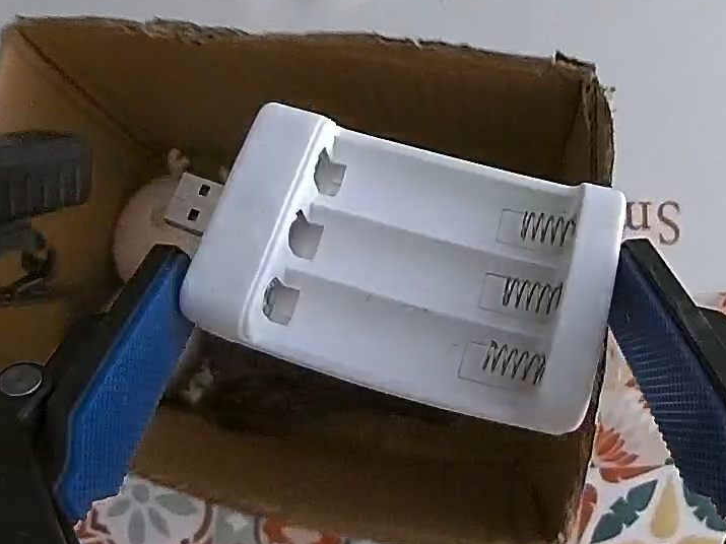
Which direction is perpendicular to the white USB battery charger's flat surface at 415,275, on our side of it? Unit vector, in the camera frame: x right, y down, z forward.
x=-0.07, y=-0.23, z=-0.97
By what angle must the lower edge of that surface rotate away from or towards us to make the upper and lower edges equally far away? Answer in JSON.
{"turn": "away", "degrees": 13}
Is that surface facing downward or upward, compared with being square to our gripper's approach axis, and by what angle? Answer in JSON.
{"direction": "up", "degrees": 46}
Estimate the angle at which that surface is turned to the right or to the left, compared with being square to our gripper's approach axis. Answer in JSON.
{"direction": "left", "degrees": 2}
